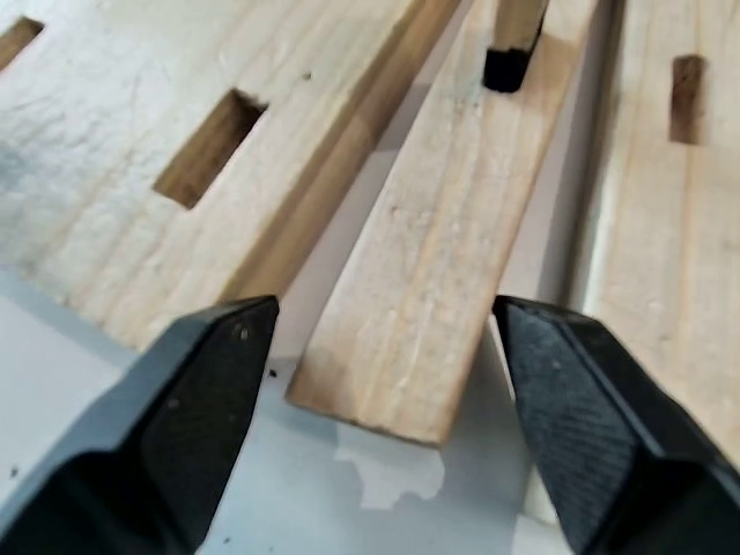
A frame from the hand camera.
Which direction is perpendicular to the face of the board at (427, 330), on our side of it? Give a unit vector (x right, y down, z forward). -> [-0.11, -0.36, -0.93]
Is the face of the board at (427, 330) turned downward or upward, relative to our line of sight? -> Upward
